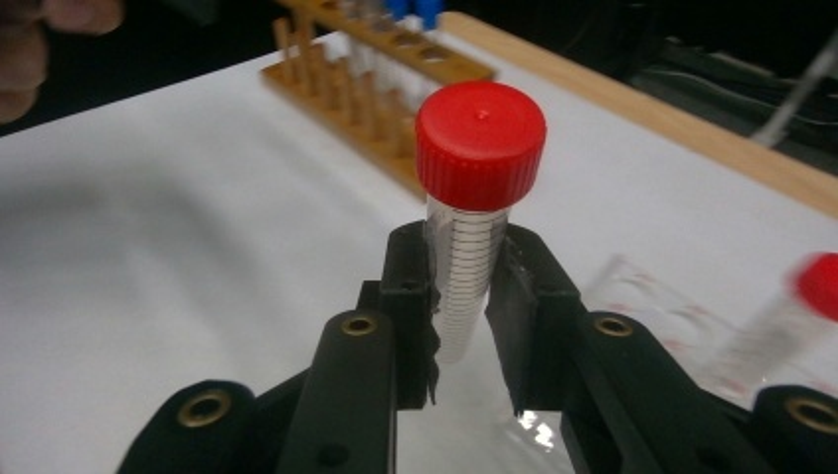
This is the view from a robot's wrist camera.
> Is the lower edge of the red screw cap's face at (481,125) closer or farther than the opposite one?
Closer.
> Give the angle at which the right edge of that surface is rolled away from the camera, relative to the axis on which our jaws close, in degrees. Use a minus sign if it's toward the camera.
0
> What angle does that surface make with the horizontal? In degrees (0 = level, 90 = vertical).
11 degrees.
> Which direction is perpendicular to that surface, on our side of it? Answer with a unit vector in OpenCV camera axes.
(0.00, -0.52, -0.86)
